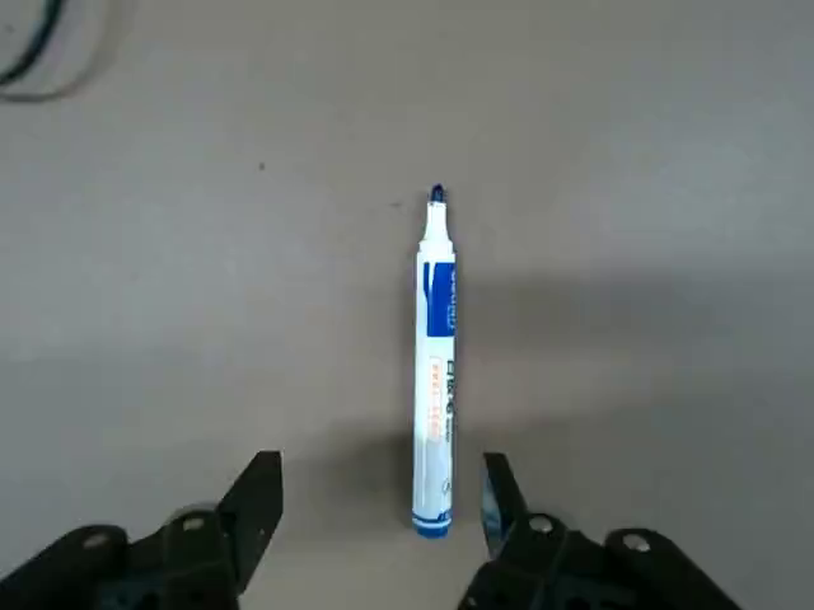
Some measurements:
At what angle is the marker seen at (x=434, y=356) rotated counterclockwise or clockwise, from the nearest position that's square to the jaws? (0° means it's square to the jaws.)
1° clockwise
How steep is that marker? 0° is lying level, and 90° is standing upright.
1°
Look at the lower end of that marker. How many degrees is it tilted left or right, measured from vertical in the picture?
1° left
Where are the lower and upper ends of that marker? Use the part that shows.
(x=432, y=538) and (x=436, y=184)
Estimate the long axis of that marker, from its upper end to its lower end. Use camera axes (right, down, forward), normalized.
[-0.01, 1.00, 0.01]
